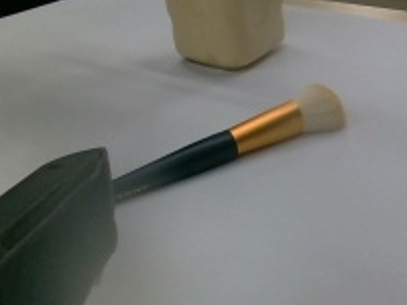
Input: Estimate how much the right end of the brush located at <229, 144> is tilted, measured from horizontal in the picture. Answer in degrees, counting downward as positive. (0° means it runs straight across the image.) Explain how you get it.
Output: Ends: right <340, 100>; left <112, 191>
Result: -22
